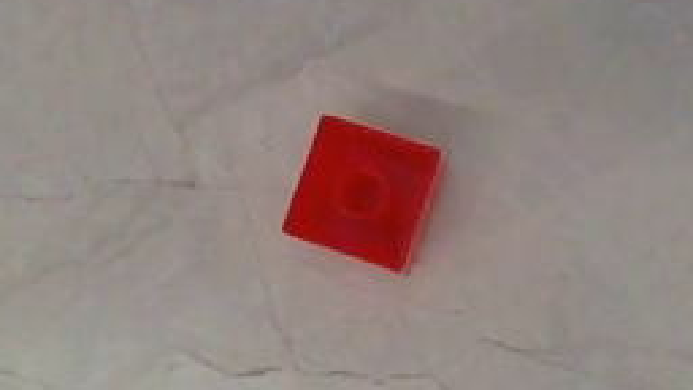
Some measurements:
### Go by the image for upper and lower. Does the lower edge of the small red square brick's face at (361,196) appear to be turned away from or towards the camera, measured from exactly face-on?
towards

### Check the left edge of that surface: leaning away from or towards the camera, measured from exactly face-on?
away

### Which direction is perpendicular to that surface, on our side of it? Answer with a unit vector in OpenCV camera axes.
(-0.16, -0.16, -0.97)

